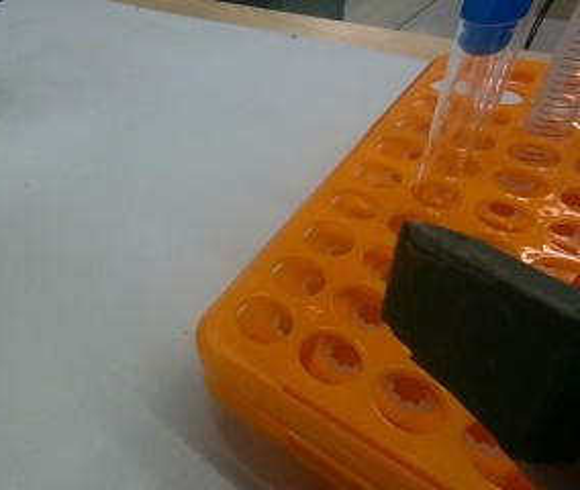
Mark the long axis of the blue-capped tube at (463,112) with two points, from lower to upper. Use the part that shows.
(432,206) and (501,0)
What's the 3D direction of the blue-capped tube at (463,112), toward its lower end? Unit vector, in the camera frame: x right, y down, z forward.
[0.05, 0.55, 0.83]
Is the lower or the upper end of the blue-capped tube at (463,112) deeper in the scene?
lower
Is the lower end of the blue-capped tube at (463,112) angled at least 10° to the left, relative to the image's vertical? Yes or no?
yes
